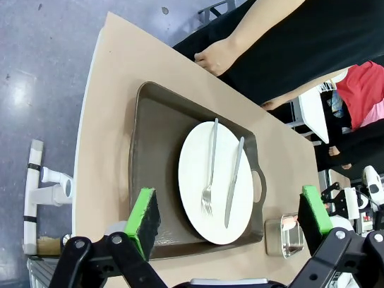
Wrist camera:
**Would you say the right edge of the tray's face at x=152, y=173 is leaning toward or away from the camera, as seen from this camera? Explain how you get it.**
Normal (right, down, forward): [0.67, -0.19, -0.71]
Result: away

